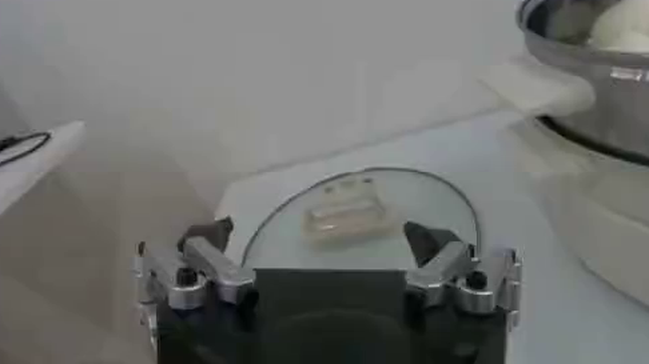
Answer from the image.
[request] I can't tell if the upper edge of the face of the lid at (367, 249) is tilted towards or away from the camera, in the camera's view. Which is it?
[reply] Away.
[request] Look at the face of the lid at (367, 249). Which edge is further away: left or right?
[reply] Left.
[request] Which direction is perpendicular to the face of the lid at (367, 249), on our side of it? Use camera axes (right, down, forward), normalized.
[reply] (-0.30, -0.80, -0.52)
